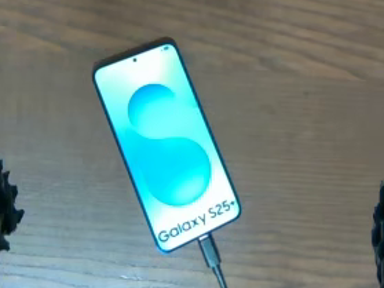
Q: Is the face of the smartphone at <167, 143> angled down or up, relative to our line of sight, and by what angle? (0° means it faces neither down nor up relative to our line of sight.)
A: down by 1°
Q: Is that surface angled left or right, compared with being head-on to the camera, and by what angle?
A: right by 8°
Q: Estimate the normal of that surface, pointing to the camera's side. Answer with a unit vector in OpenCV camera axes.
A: (0.19, 0.02, -0.98)
